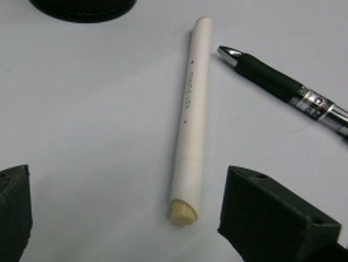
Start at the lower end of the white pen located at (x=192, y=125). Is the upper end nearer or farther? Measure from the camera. Farther.
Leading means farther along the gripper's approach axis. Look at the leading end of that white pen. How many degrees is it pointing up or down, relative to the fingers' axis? Up by 41°.
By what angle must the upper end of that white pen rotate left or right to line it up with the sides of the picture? Turn it left by 6°.
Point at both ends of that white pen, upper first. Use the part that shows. (x=203, y=17) and (x=182, y=224)
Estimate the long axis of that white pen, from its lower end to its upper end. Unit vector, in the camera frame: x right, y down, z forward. [0.10, -0.77, 0.63]
